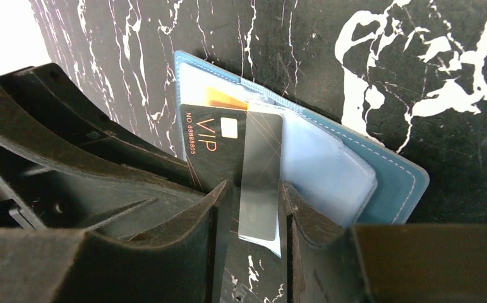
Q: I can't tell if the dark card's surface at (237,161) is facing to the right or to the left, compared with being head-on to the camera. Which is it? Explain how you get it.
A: Normal (right, down, forward): (-0.35, 0.44, -0.83)
Result: To the left
